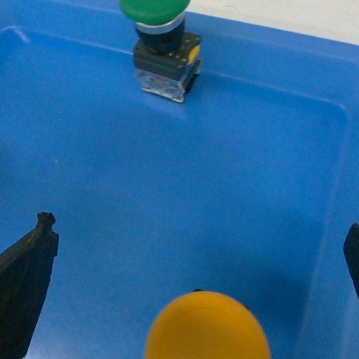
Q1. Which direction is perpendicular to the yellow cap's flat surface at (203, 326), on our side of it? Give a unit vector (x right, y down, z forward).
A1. [-0.11, -0.32, -0.94]

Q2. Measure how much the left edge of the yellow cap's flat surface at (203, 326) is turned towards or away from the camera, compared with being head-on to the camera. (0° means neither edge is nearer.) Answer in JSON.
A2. {"direction": "away", "degrees": 3}

